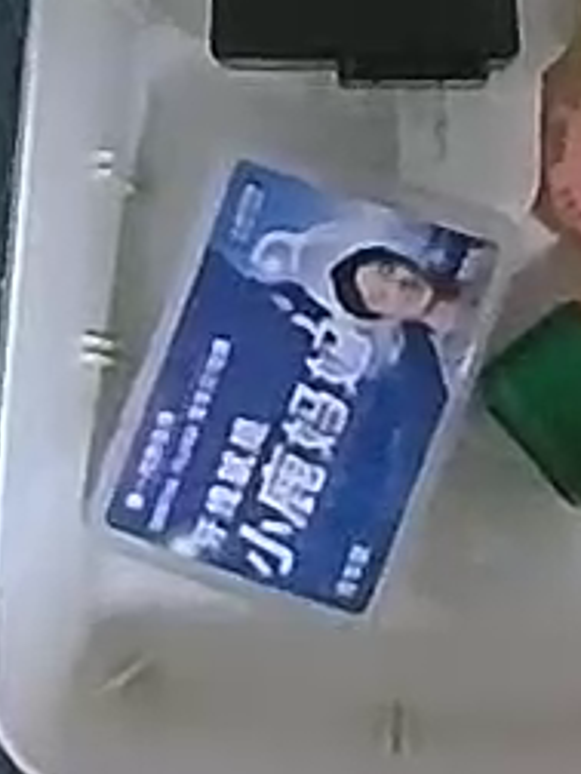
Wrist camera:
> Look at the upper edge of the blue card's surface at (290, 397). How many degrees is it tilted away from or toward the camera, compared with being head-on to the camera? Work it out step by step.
Normal (right, down, forward): x=-0.13, y=0.15, z=-0.98
Result: 9° toward
